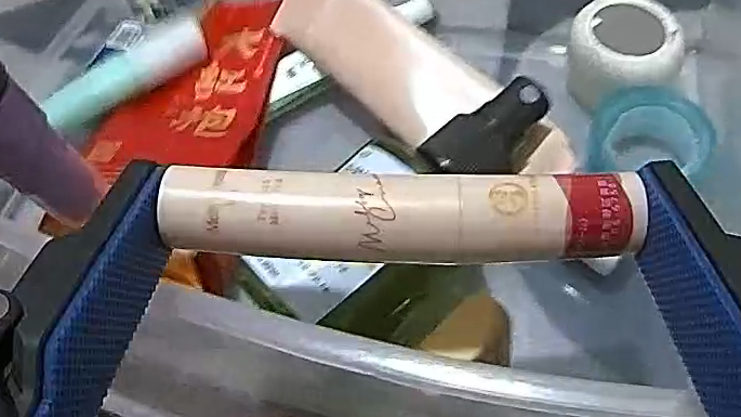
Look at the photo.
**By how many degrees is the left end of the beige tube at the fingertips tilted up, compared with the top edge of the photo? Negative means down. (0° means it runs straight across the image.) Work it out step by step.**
Ends: left (157, 208); right (647, 210)
Result: 0

